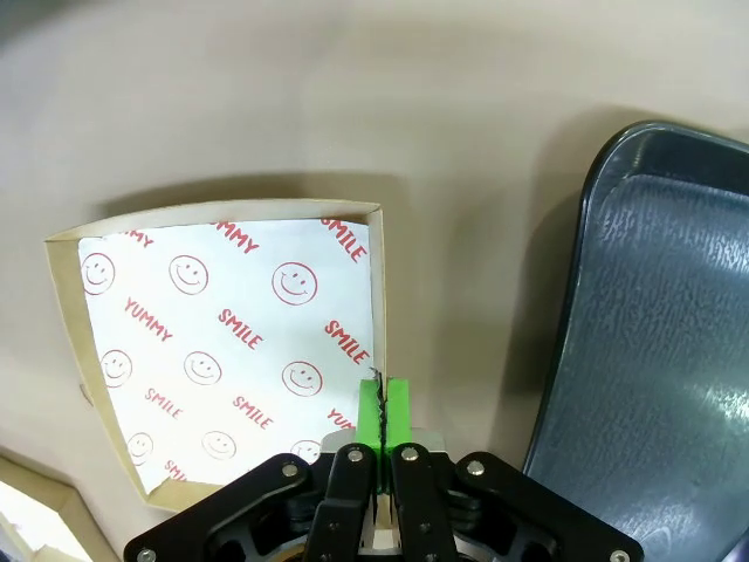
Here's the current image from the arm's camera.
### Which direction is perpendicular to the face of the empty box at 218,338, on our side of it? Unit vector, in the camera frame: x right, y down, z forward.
(-0.04, 0.32, -0.94)

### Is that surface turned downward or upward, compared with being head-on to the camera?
Downward

